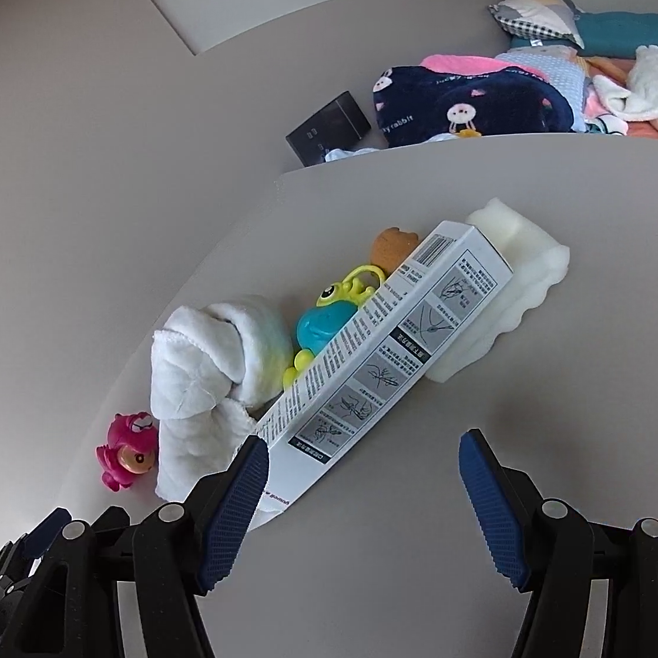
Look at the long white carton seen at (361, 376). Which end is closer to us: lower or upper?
the upper end
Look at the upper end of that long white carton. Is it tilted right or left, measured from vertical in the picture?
right
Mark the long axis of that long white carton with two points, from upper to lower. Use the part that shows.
(479, 231) and (241, 518)
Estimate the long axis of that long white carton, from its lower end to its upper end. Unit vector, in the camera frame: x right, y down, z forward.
[0.60, -0.77, -0.20]
